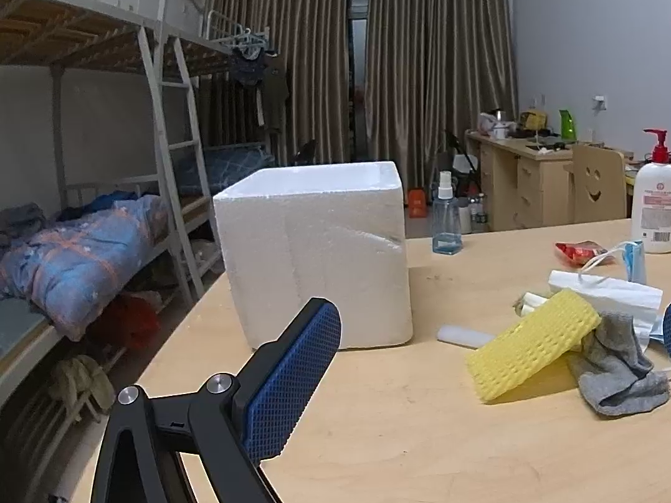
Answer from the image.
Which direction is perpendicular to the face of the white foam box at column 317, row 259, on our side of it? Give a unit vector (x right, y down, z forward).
x=-0.09, y=0.36, z=-0.93

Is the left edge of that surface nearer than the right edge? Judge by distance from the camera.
nope

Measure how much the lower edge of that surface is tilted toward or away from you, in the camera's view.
22° away

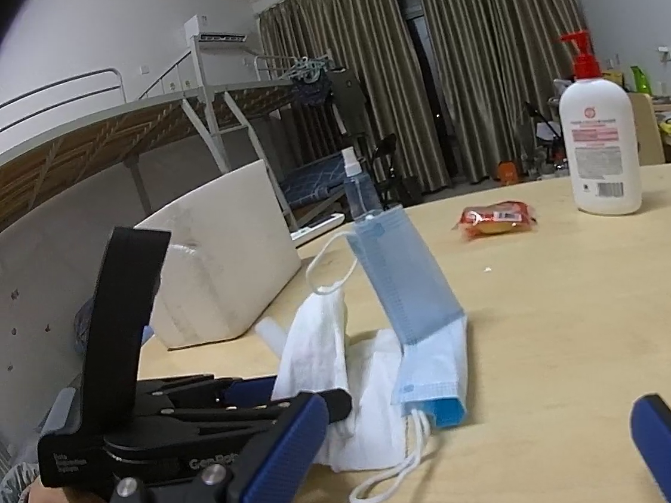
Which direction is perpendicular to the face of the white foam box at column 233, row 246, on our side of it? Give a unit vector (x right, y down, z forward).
x=0.85, y=-0.20, z=-0.49

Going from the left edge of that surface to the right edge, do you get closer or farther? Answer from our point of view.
farther

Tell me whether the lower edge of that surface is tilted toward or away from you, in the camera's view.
toward

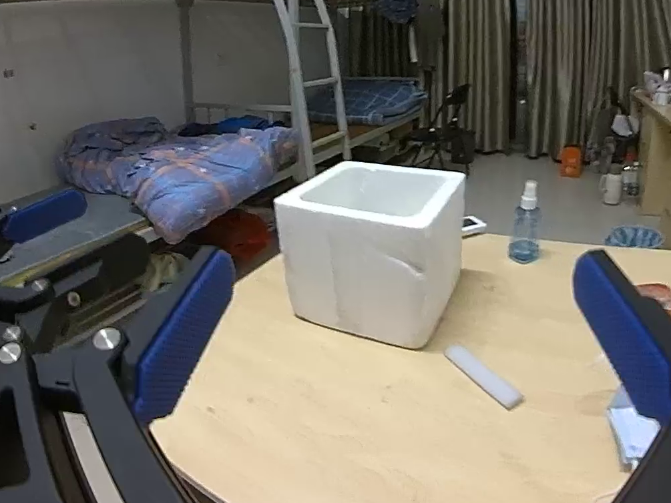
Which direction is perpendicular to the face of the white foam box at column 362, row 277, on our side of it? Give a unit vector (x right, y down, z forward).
x=-0.48, y=0.45, z=-0.75

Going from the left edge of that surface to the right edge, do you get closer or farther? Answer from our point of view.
closer

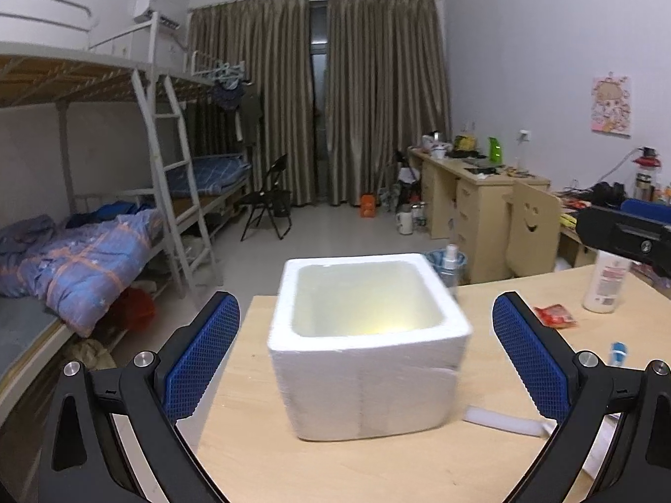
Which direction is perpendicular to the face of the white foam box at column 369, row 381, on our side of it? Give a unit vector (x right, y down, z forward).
x=0.03, y=0.42, z=-0.91

